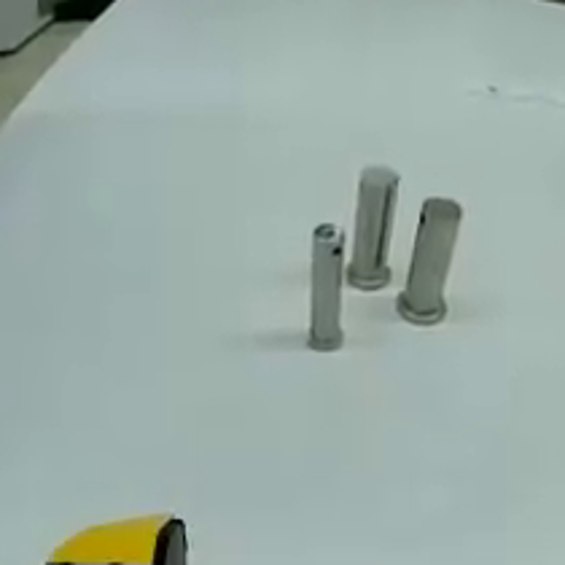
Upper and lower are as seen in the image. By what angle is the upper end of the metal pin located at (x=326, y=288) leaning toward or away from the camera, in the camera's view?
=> 40 deg toward
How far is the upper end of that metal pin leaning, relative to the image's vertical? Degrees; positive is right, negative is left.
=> 2
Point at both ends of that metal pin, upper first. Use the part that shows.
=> (x=329, y=224) and (x=324, y=351)
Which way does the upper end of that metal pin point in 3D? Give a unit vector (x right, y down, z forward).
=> [-0.02, -0.78, -0.63]
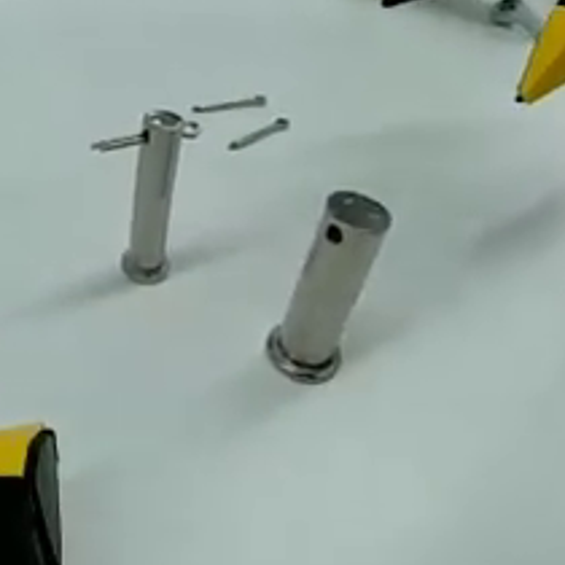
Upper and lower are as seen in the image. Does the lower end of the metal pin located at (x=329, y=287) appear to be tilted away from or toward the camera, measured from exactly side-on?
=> away
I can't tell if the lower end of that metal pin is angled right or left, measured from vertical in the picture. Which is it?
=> left
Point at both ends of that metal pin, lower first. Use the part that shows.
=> (x=295, y=380) and (x=362, y=195)
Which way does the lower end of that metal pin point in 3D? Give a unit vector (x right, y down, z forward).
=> [-0.21, 0.71, 0.67]
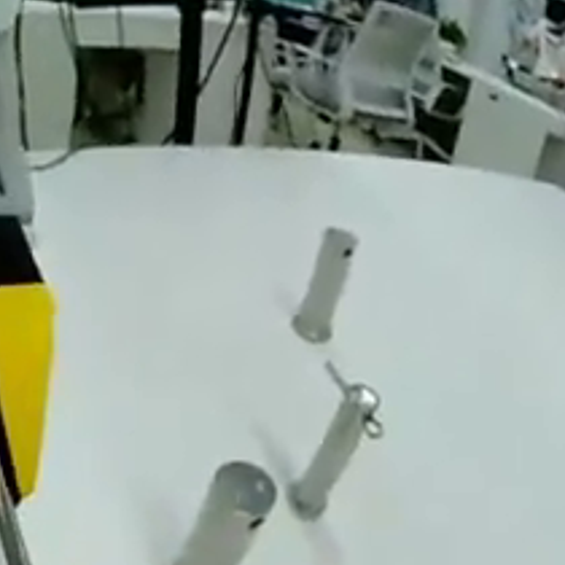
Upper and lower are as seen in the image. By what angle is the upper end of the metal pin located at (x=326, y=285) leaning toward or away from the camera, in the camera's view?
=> 27 deg toward
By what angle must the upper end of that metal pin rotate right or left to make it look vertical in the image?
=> turn it 18 deg left
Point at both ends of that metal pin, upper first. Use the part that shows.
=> (x=343, y=230) and (x=307, y=340)
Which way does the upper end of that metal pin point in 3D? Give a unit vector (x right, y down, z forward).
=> [0.26, -0.84, -0.47]
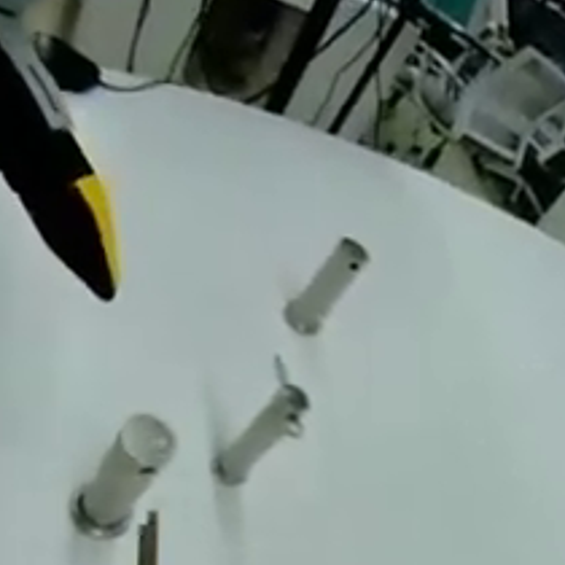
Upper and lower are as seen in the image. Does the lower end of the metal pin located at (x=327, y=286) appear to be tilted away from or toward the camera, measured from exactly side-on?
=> away
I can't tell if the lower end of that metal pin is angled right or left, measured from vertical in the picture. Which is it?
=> left
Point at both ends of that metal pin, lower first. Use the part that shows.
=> (x=294, y=329) and (x=359, y=243)
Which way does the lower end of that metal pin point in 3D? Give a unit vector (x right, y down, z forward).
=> [-0.48, 0.68, 0.56]
